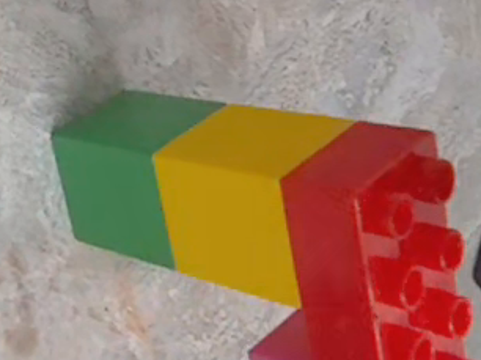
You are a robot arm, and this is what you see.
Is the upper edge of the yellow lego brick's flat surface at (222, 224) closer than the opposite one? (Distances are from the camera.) yes
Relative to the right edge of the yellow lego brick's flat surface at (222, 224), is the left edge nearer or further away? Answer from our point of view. further away
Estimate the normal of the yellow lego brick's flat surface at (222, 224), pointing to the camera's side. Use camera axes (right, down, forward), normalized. [-0.55, 0.41, -0.73]
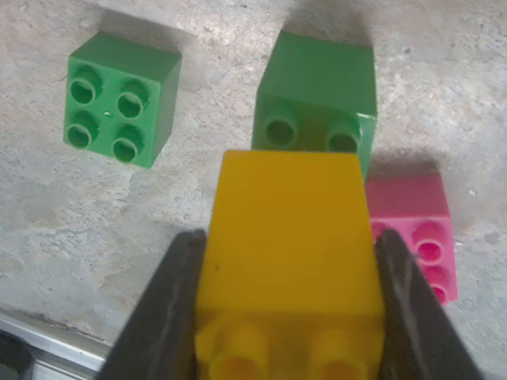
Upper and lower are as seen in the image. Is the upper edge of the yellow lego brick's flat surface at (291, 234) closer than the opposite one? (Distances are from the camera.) no
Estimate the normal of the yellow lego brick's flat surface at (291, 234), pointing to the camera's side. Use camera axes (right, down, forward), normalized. [0.00, -0.72, -0.69]
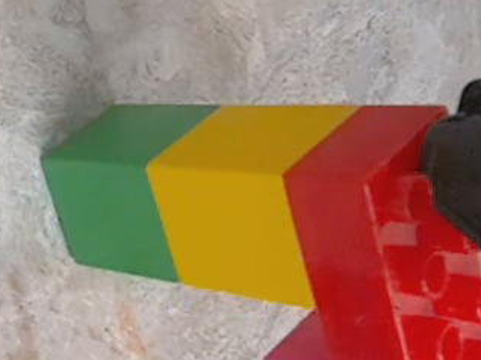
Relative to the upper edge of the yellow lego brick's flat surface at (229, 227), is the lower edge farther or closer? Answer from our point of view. farther
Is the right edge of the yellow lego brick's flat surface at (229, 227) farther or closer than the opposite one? closer
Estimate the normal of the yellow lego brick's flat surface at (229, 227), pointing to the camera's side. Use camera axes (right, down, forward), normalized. [-0.54, 0.43, -0.73]
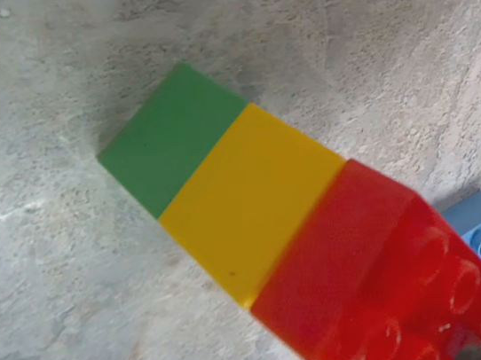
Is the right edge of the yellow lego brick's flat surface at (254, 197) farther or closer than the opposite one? closer
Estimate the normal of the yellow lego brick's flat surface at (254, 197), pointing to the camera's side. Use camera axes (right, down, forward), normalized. [-0.64, -0.41, -0.65]
